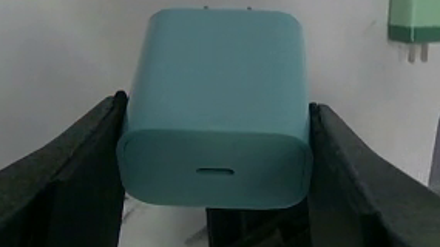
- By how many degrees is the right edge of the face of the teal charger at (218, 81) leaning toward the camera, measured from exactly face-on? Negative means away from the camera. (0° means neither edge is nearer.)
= 0
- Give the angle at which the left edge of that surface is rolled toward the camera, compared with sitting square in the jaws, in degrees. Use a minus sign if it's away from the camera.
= 1
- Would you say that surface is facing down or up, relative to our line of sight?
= Up
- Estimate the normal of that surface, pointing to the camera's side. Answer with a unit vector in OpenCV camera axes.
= (0.00, -0.69, -0.72)
